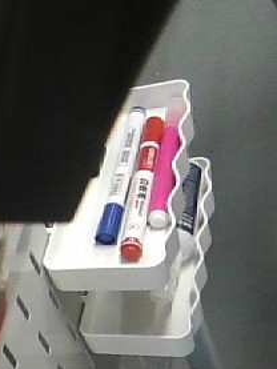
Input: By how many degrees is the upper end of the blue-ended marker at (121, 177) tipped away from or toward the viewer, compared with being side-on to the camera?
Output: Away by 46°
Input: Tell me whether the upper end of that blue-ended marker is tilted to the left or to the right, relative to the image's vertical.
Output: Right
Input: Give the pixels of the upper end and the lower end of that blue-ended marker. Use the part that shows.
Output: (139, 106) and (104, 245)
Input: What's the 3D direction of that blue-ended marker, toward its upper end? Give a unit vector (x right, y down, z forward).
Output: [0.13, -0.69, 0.71]
